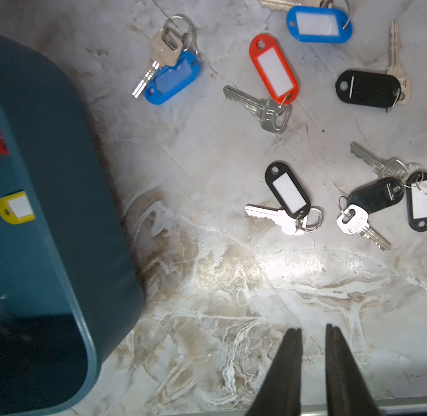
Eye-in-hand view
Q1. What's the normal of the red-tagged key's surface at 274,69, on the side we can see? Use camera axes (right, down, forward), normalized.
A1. (-0.38, 0.19, -0.91)

